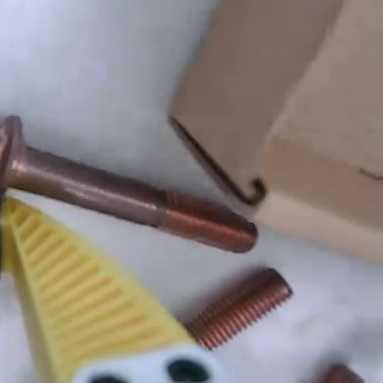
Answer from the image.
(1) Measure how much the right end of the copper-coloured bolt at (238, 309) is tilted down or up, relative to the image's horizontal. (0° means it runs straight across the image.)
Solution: Up by 37 degrees
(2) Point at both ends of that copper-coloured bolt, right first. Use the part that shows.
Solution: (281, 276) and (196, 341)
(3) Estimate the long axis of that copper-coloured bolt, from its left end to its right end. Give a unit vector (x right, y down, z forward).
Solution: (0.76, -0.65, 0.01)
